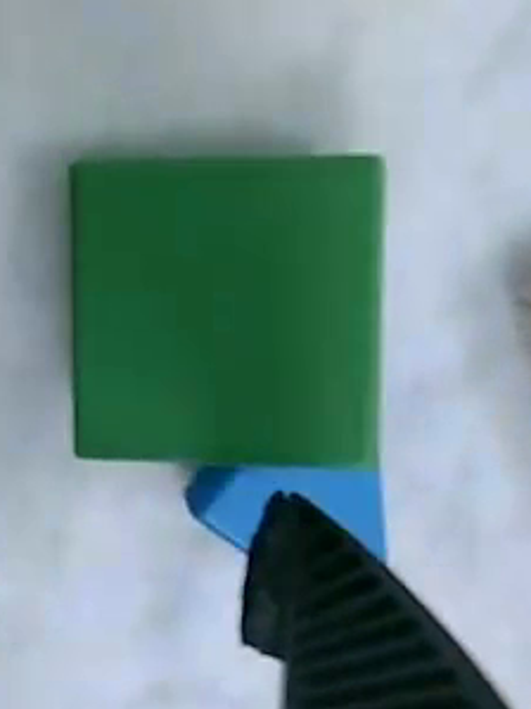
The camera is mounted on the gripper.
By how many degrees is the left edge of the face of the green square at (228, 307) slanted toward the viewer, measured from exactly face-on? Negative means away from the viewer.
3

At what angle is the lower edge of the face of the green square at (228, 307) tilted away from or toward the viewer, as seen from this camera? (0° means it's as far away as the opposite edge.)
away from the viewer by 3 degrees

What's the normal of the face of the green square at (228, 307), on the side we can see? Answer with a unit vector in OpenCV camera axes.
x=0.09, y=0.09, z=-0.99

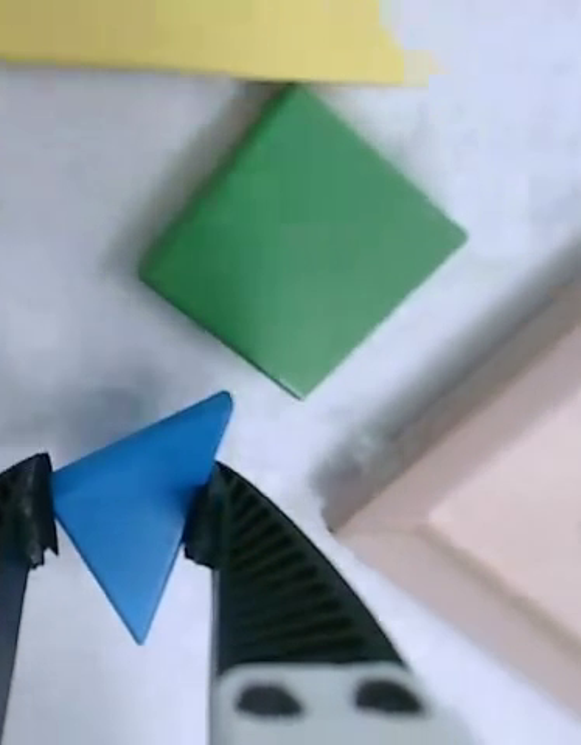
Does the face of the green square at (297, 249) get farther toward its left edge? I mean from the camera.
no

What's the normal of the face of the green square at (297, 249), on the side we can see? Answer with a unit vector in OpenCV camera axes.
x=0.23, y=0.37, z=-0.90

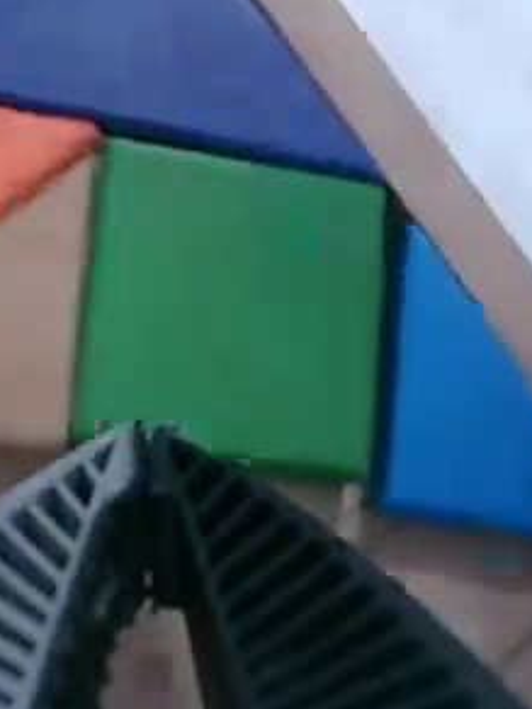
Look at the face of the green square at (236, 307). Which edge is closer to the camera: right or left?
the left edge

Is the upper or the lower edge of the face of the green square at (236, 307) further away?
the upper edge

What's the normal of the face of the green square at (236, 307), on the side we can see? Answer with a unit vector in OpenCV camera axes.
x=0.23, y=-0.13, z=-0.96

